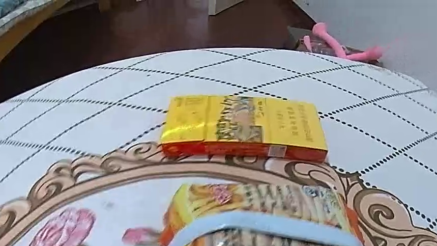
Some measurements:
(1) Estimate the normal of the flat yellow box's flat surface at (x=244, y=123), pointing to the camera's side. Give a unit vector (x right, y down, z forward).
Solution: [0.03, -0.77, -0.64]
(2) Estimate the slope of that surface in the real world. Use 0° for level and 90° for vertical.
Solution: 2°
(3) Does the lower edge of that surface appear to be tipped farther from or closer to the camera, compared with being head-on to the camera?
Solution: closer to the camera
